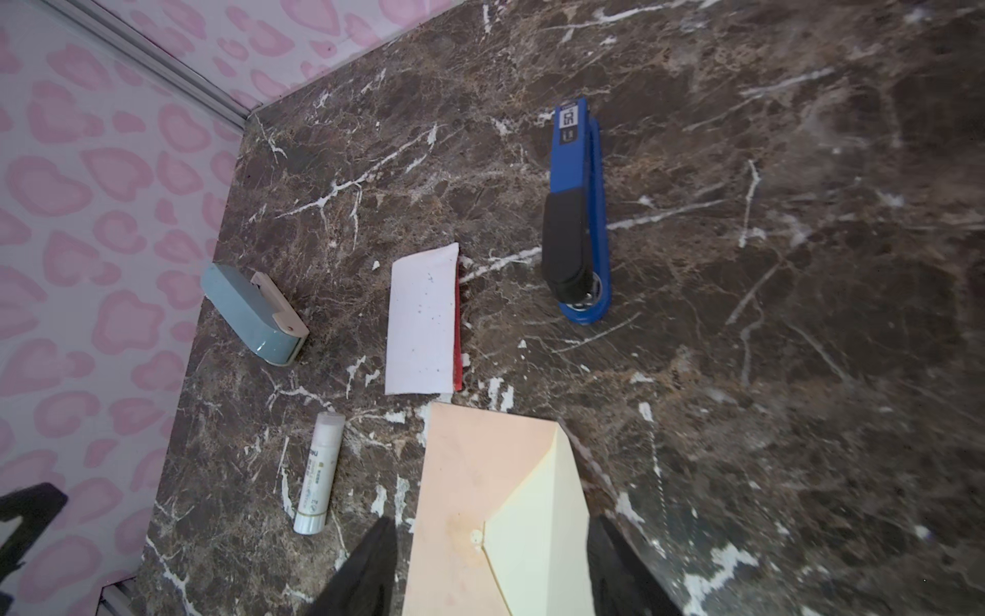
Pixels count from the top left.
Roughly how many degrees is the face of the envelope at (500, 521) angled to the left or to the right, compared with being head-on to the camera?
left by 27°
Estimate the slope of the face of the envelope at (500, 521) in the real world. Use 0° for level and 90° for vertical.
0°
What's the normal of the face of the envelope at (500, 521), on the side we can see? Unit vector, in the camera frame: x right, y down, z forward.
[-0.46, -0.22, -0.86]
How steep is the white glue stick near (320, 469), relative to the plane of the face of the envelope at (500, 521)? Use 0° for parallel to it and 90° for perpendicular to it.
0°
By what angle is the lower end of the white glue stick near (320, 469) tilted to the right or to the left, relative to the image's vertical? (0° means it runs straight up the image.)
left by 12°
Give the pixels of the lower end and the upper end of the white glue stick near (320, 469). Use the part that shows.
(307, 534) and (332, 412)
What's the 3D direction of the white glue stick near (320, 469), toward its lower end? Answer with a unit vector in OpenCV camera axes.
[-0.15, 0.97, -0.17]
